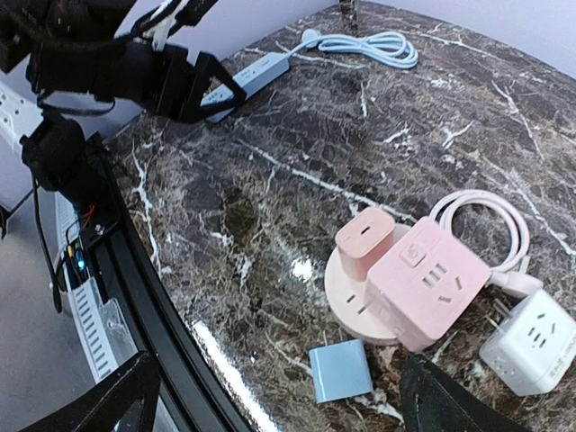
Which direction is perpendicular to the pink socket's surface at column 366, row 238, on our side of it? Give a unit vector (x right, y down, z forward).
x=-0.22, y=-0.55, z=-0.80
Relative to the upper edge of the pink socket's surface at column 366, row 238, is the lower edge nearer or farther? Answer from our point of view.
nearer
